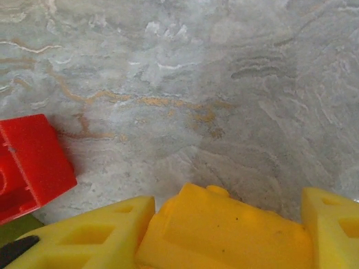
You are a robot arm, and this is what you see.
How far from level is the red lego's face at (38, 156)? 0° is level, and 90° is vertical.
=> 90 degrees
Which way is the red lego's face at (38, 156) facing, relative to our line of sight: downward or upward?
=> Up
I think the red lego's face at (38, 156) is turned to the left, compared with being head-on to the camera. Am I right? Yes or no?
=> No
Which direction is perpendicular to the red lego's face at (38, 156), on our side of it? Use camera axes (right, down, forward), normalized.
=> [0.87, -0.37, -0.33]
